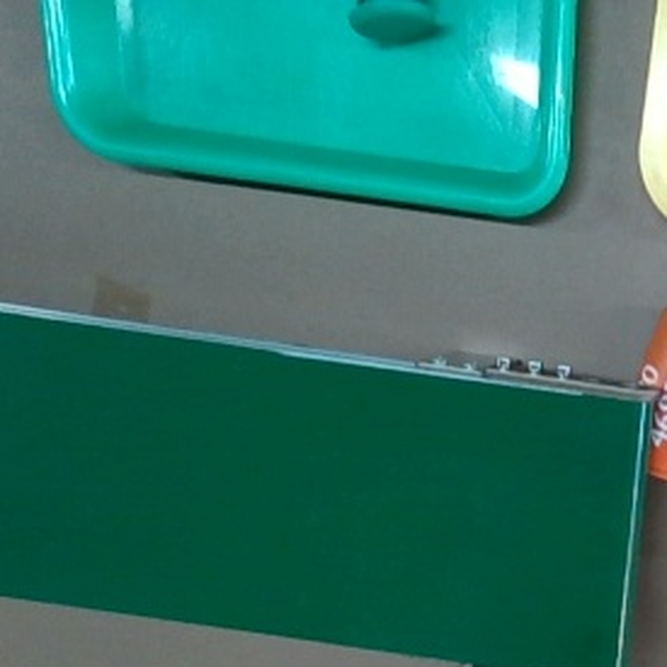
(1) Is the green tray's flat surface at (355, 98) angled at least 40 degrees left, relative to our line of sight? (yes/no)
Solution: no
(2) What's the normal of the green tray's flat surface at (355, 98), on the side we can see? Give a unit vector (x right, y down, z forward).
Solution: (-0.44, 0.08, -0.89)
